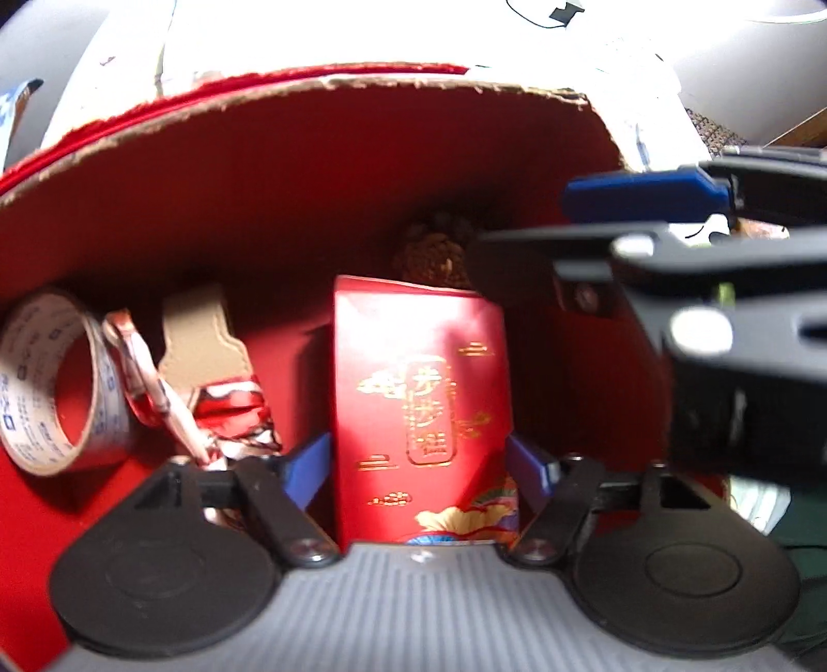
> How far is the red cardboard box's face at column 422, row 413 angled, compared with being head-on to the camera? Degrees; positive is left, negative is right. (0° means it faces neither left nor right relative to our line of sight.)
-14
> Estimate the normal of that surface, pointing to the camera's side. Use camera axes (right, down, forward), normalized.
x=0.23, y=-0.08, z=-0.97
